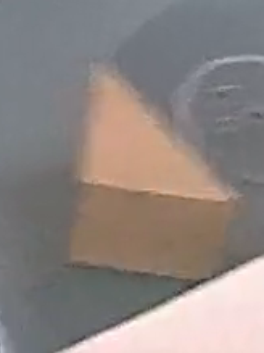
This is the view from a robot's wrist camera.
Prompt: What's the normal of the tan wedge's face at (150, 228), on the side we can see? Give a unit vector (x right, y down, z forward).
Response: [-0.09, 0.79, -0.61]

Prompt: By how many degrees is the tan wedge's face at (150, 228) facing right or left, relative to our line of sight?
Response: 8 deg left.

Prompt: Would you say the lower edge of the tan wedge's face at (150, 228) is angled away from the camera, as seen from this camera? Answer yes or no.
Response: Yes.

